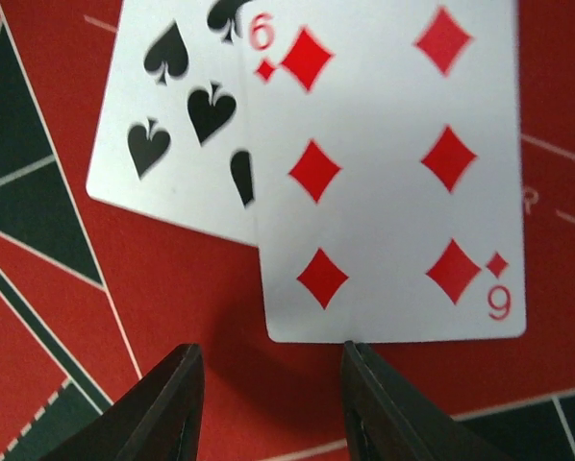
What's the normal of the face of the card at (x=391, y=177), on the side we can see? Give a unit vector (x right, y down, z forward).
[-0.13, 0.08, -0.99]
